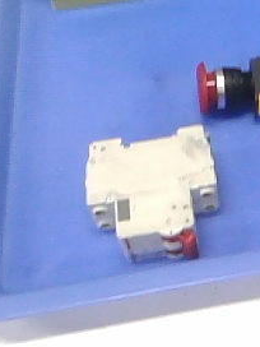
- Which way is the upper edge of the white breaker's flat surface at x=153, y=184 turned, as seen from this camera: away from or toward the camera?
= away
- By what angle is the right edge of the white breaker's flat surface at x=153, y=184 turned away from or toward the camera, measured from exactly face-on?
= toward by 8 degrees
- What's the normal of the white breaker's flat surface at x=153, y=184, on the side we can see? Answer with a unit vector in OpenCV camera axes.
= [-0.15, -0.50, -0.85]
